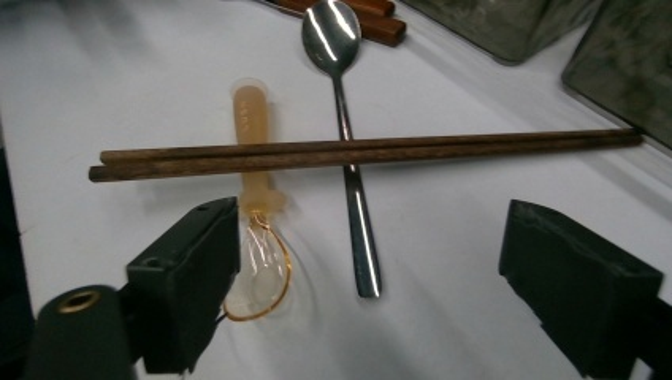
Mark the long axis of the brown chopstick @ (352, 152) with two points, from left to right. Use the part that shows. (88, 168) and (641, 136)
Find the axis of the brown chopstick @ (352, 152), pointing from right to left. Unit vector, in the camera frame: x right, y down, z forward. x=-1.00, y=0.06, z=-0.03
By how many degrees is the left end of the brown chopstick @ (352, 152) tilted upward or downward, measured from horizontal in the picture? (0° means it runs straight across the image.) 3° downward
